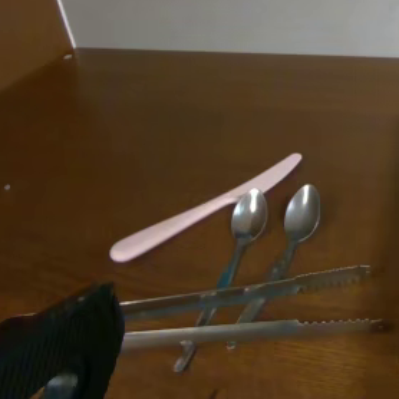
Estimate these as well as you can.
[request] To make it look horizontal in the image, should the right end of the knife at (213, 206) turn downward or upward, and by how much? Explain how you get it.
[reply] Ends: right (303, 161); left (110, 257)
Result: turn it downward by 27°
